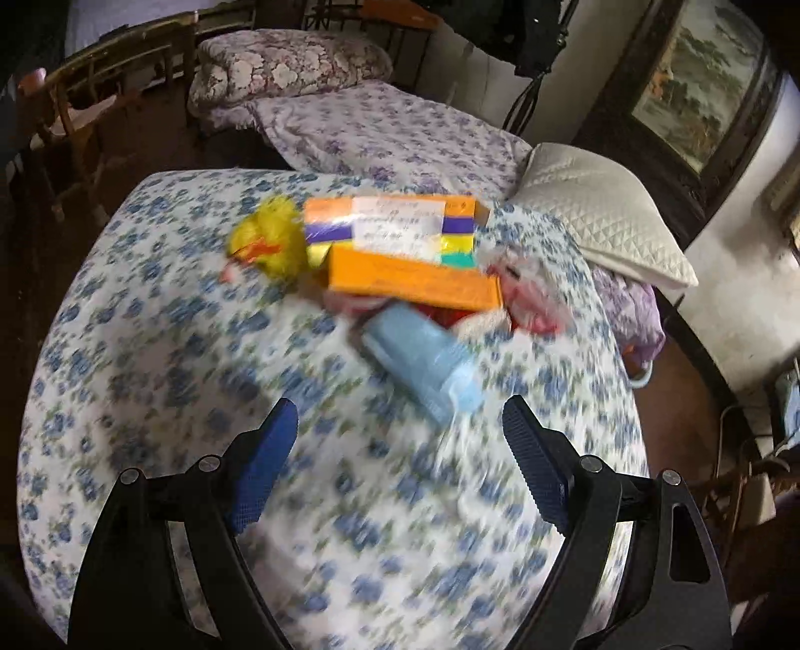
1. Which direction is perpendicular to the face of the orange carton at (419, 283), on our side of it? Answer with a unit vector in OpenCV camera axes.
[0.54, -0.14, -0.83]
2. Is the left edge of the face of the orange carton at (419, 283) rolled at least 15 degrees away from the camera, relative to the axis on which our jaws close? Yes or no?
No
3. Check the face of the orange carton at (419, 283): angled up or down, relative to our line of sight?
Up
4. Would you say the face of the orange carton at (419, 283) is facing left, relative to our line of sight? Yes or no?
No
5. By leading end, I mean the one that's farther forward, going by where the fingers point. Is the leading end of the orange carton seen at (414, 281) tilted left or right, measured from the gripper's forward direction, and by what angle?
60 degrees right
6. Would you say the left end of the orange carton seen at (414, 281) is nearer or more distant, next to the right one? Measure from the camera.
Nearer
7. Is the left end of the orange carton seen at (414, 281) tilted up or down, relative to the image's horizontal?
Up
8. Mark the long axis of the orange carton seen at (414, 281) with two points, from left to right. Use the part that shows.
(325, 265) and (503, 299)
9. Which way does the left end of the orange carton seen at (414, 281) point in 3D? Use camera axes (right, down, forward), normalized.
[-0.84, -0.08, -0.54]
